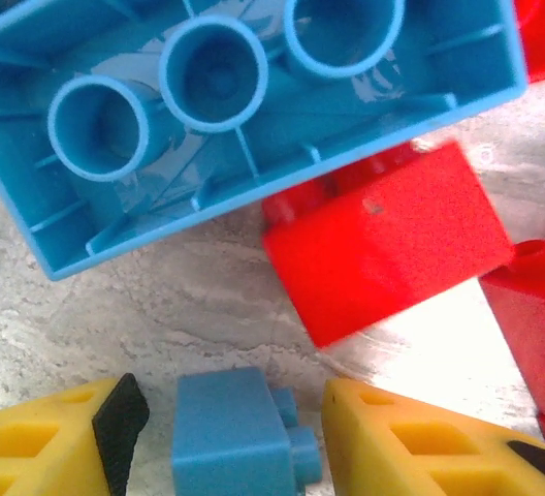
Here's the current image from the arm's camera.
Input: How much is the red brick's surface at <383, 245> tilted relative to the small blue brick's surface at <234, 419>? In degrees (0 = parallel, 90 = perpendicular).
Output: 85°
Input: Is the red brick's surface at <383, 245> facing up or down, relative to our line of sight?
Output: down
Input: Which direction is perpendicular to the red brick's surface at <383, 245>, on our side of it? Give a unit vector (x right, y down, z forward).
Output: [0.04, 0.19, -0.98]
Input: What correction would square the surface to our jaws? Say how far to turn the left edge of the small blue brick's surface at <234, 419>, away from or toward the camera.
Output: turn it toward the camera by 7°
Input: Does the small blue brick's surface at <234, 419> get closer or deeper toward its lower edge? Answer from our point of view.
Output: closer
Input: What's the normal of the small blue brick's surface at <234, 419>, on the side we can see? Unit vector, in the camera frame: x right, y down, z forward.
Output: [-0.12, -0.99, -0.12]
